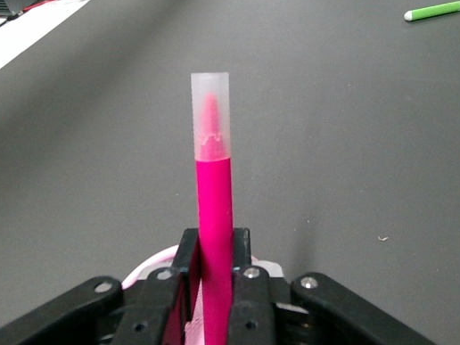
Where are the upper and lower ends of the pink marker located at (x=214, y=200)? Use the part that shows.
(x=208, y=73) and (x=220, y=344)

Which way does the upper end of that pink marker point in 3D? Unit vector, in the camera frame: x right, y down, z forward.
x=-0.04, y=-0.99, z=-0.12

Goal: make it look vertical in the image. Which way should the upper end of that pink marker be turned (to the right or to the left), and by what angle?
turn it 2° to the right

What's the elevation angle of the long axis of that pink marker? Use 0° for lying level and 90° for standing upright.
48°

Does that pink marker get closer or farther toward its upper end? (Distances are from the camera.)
closer

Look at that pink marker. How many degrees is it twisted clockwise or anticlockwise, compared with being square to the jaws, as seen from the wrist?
1° anticlockwise

